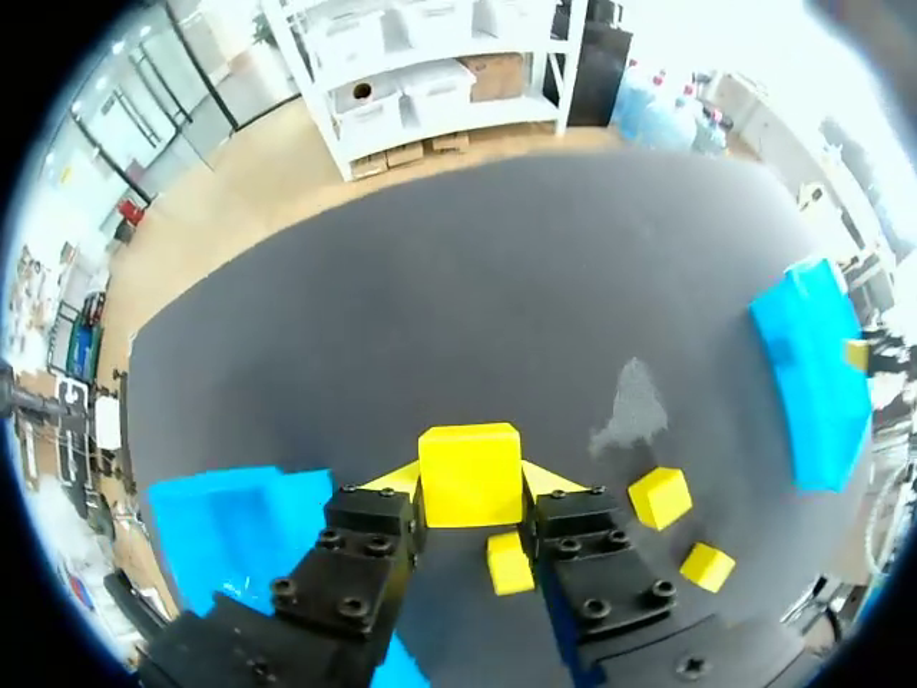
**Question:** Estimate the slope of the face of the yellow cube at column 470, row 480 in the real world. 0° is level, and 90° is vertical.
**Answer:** 8 degrees

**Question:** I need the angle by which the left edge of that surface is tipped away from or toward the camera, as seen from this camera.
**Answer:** away by 1 degree

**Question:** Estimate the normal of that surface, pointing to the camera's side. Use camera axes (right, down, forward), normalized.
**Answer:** [-0.06, -0.13, -0.99]

